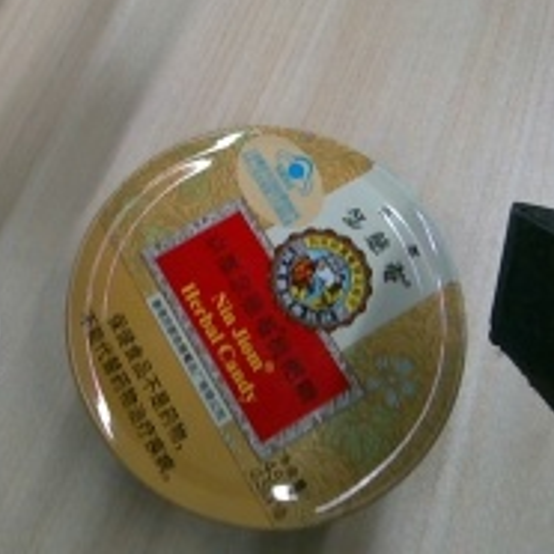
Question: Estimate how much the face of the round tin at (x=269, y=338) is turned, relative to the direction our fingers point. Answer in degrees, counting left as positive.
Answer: 0

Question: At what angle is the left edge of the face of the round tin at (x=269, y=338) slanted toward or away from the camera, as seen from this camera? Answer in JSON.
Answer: {"direction": "toward", "degrees": 7}

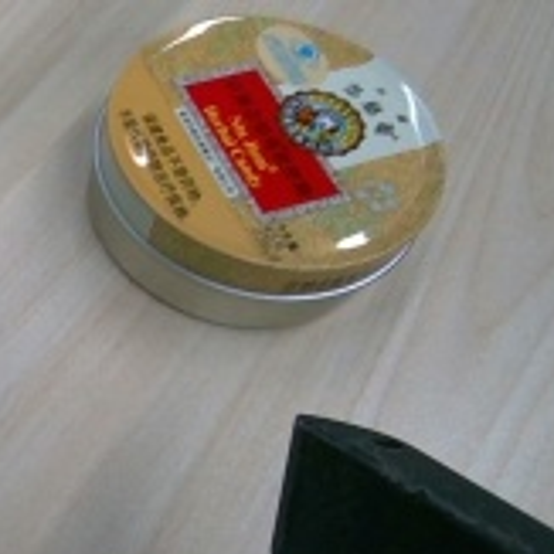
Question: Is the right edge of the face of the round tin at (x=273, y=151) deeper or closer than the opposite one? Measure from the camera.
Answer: deeper

